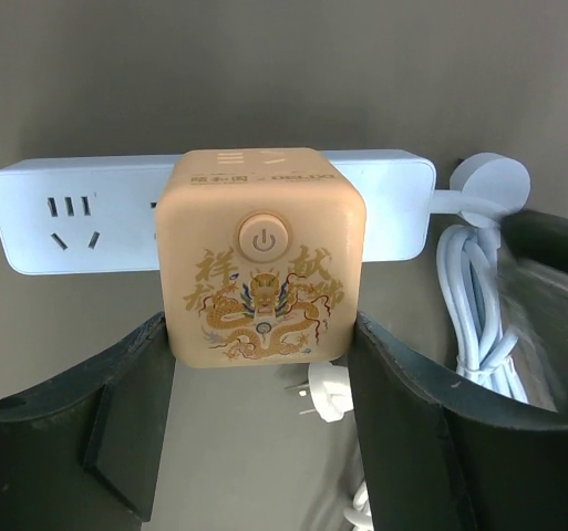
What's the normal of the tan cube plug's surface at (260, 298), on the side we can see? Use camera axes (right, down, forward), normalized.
(0.11, 0.35, -0.93)
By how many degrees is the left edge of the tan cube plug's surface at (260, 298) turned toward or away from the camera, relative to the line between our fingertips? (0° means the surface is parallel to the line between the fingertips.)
4 degrees toward.
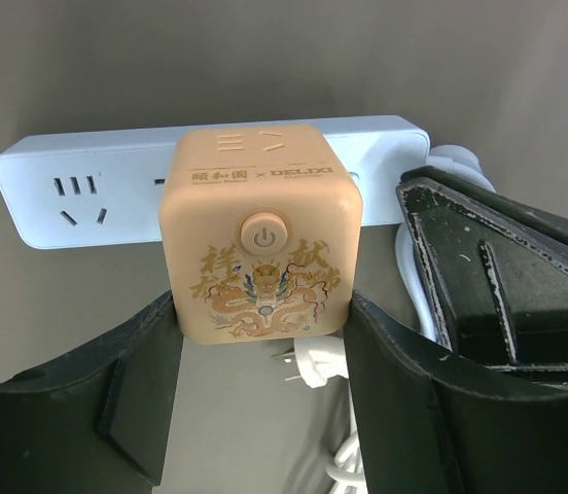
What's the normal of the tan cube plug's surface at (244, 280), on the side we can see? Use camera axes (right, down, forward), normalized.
(0.14, 0.47, -0.87)
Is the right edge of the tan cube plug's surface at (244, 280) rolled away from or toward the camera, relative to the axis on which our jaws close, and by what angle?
6 degrees away.
